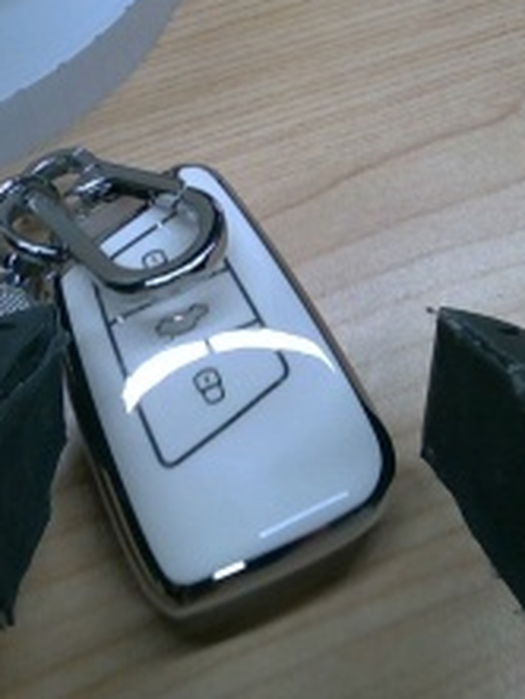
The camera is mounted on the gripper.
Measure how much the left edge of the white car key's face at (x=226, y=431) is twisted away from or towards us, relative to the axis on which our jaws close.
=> Away by 3°
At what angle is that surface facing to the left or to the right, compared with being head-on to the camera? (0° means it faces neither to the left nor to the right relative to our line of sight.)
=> 0°
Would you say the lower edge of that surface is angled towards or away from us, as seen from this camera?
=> Towards
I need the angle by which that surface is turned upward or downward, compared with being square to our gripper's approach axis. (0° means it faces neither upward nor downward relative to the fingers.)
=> Up by 42°
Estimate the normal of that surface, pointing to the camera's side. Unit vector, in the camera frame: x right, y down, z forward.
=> x=0.05, y=-0.35, z=-0.94
